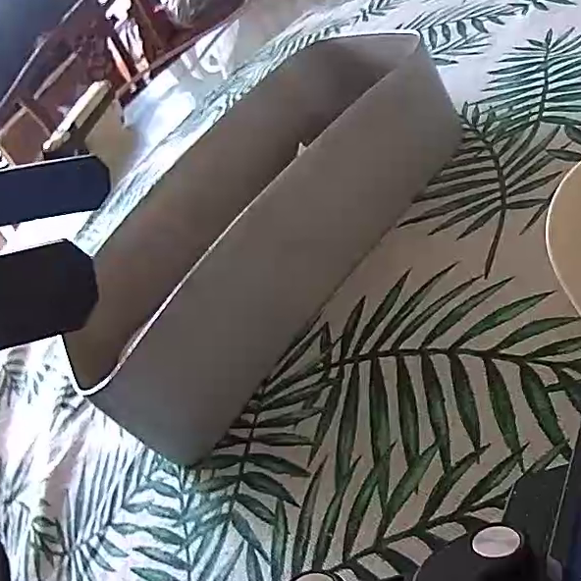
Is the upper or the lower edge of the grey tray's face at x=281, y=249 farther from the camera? The lower edge
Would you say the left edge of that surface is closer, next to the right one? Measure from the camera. Yep
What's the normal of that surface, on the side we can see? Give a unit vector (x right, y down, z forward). x=0.48, y=0.27, z=-0.83
